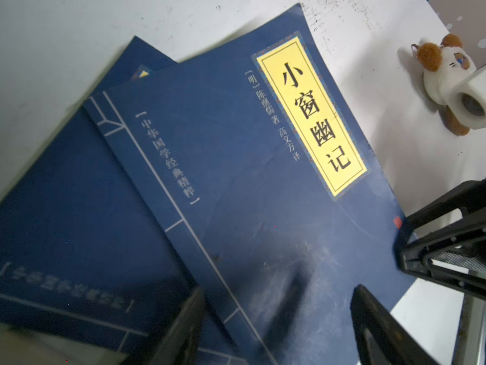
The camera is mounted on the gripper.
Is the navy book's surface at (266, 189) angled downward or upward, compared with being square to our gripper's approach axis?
Upward.
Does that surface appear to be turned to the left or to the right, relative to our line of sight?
To the right.
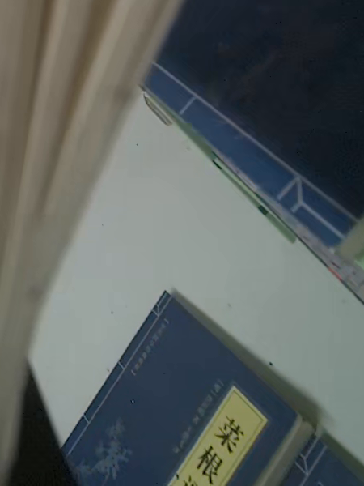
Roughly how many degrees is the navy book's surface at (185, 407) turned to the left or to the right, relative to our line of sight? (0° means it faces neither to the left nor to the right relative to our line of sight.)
33 degrees to the left.
